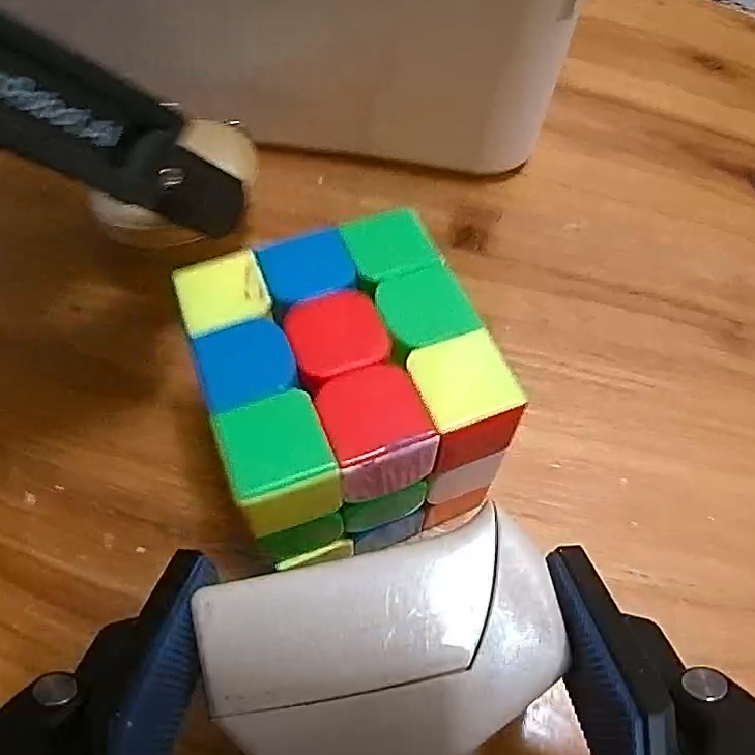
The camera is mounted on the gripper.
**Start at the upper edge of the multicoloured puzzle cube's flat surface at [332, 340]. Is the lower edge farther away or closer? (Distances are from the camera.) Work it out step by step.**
Normal (right, down, forward): [0.02, -0.55, -0.84]
Result: closer

